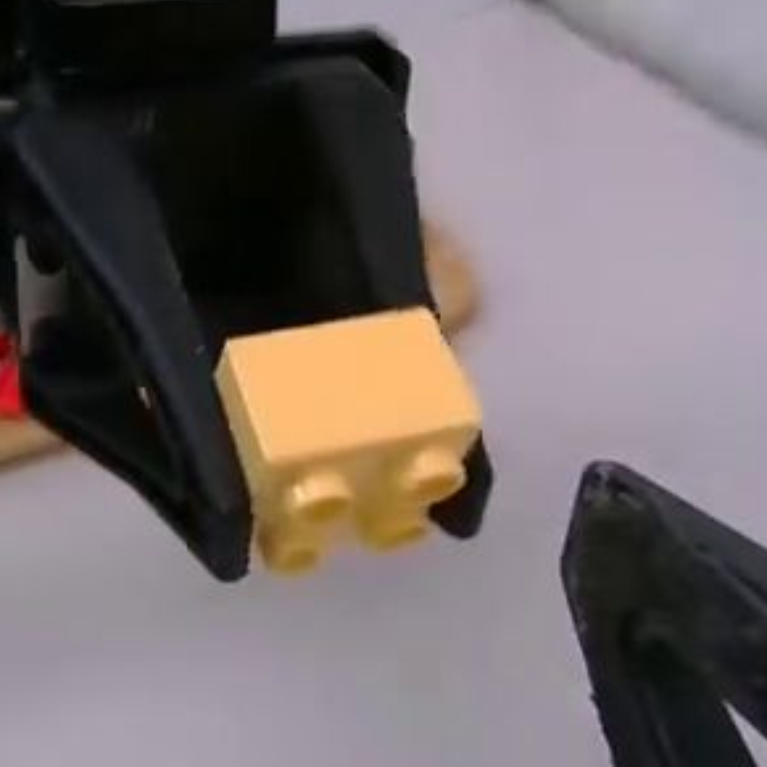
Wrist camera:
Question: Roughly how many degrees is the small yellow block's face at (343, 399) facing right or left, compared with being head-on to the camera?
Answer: right by 16°

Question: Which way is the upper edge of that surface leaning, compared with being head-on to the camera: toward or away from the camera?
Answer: away from the camera

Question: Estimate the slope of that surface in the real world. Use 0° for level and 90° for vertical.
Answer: 31°

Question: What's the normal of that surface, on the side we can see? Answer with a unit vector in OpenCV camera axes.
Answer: (0.27, -0.47, -0.84)

